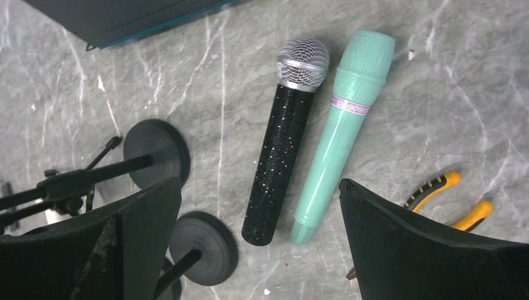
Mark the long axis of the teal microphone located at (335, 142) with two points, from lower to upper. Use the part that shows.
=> (298, 245) and (375, 31)
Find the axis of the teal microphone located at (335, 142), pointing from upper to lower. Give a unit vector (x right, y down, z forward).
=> x=-0.22, y=0.89, z=0.40
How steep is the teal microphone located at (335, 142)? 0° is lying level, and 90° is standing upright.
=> 6°.
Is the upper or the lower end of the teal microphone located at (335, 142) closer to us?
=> Upper.
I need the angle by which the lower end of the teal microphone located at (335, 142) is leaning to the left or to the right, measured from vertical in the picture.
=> 20° left.
